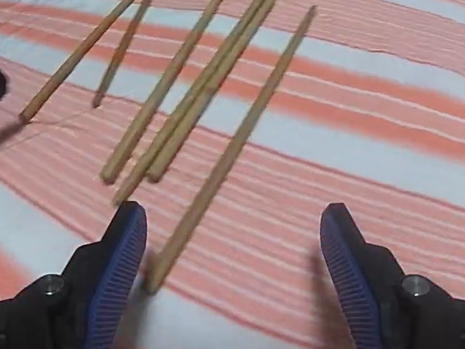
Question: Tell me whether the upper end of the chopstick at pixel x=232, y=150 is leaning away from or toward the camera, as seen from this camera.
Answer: away

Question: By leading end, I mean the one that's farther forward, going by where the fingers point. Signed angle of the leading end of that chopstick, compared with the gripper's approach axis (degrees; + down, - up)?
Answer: -27

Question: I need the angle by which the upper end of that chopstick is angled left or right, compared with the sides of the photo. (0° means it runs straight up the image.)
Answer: right by 31 deg

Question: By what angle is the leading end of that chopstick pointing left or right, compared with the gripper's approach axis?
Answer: right by 26 deg

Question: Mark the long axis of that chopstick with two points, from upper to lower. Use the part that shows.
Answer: x=315, y=6 and x=147, y=292

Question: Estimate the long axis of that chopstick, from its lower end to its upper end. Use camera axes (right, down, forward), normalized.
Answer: (0.40, -0.72, 0.57)

